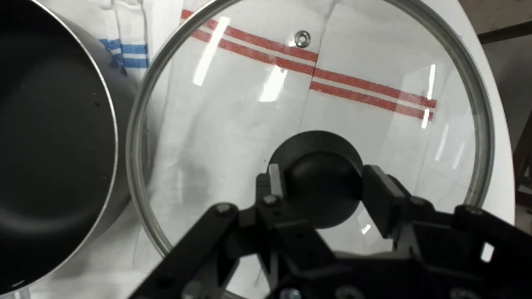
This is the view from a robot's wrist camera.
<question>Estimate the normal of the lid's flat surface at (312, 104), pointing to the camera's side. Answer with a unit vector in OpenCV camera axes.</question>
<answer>[0.05, 0.09, -0.99]</answer>
